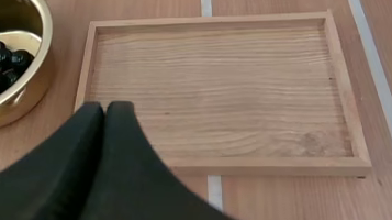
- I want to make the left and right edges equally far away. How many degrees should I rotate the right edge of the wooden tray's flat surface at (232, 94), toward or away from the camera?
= 0°
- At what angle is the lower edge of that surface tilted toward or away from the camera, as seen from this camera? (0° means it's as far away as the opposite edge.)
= 26° toward
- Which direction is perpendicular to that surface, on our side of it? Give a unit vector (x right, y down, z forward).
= (-0.07, -0.41, -0.91)
